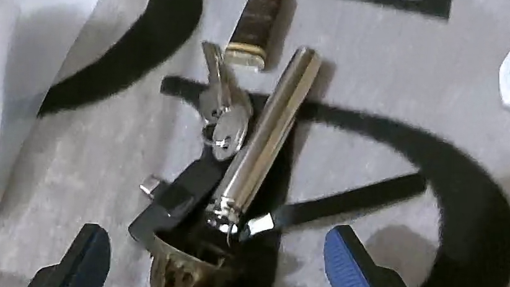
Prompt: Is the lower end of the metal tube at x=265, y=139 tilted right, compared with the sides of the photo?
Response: Nope.

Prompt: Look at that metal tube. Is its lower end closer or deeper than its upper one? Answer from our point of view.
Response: Closer.

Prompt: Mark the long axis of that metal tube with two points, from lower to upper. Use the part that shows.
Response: x=216, y=227 and x=312, y=49

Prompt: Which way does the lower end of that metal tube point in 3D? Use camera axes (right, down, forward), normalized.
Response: x=-0.41, y=0.73, z=-0.55

